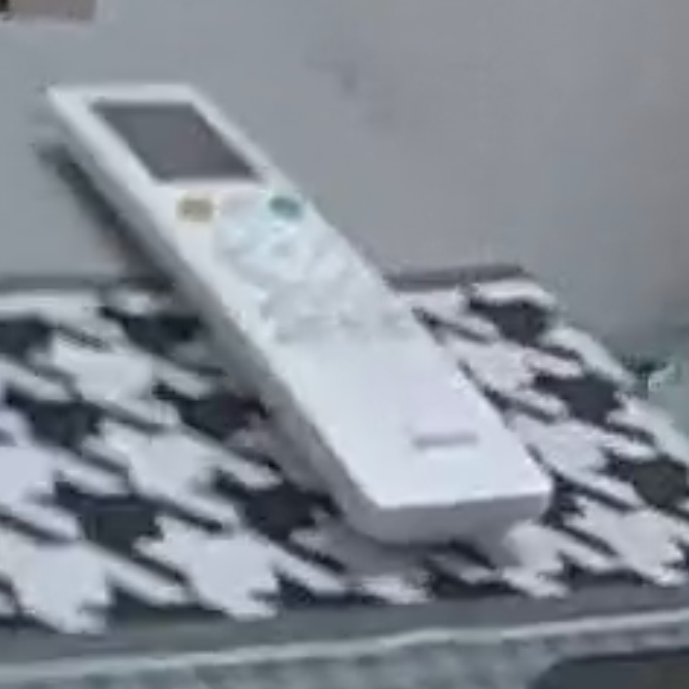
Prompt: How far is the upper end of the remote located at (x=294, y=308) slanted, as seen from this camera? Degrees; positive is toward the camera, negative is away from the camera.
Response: -49

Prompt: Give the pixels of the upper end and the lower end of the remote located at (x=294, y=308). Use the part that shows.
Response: (x=71, y=63) and (x=497, y=567)

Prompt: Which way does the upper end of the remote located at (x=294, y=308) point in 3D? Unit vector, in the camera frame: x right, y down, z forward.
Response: (-0.48, -0.51, 0.71)

